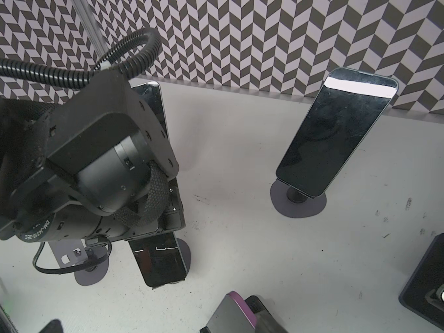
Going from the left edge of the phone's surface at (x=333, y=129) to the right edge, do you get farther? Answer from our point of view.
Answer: no
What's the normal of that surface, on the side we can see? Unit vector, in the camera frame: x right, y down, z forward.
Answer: x=-0.51, y=0.16, z=-0.85
